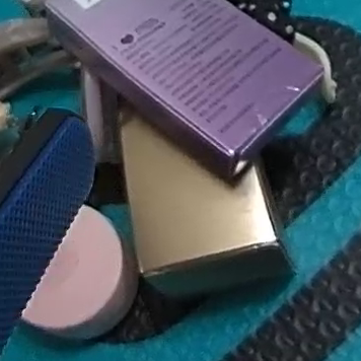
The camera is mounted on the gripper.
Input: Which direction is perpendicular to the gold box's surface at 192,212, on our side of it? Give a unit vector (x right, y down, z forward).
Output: (-0.31, -0.41, -0.86)
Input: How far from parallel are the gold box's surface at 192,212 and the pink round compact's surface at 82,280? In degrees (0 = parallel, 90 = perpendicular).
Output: 1 degree
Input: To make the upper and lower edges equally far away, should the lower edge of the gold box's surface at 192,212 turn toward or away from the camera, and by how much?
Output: turn it away from the camera by 22 degrees
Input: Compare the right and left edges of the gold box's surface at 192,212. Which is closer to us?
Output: right
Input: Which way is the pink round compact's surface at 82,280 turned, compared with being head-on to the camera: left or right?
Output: left
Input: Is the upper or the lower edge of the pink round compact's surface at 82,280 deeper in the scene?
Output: upper
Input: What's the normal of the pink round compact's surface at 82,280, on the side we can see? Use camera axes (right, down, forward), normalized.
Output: (-0.33, -0.40, -0.86)
